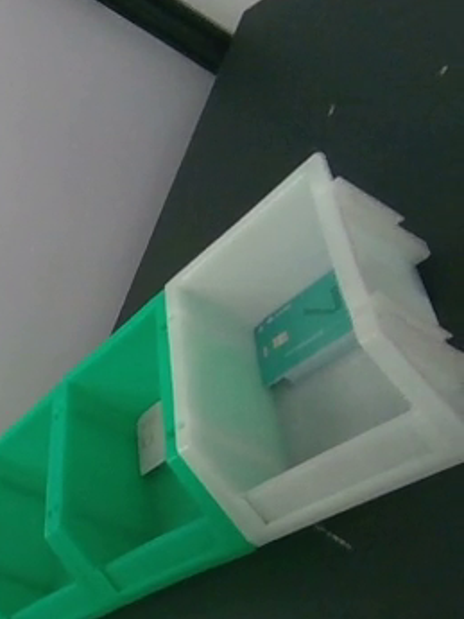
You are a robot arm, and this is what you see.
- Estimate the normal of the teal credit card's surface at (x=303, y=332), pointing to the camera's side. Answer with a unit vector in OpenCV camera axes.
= x=-0.71, y=-0.43, z=-0.56
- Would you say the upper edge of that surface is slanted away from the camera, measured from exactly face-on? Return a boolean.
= true
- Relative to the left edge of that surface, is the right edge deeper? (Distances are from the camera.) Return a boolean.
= false
